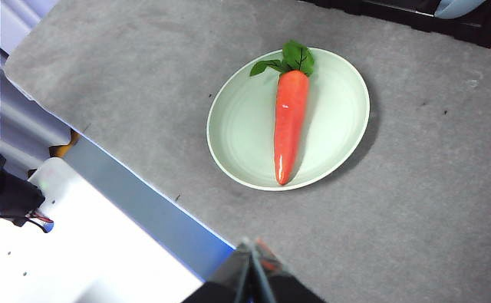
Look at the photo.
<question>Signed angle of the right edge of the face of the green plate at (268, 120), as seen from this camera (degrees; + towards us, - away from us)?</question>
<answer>20</answer>
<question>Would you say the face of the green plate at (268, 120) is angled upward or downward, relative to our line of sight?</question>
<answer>upward</answer>
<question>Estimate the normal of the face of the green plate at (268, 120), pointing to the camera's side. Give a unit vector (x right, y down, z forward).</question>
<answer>(-0.34, -0.47, -0.81)</answer>
